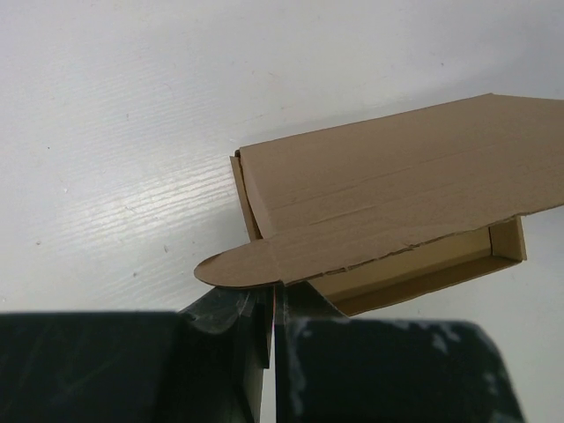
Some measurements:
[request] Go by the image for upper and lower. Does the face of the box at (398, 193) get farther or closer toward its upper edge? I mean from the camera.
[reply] Farther
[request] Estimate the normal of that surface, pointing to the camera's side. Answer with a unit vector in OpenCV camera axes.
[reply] x=-0.16, y=-0.88, z=-0.45
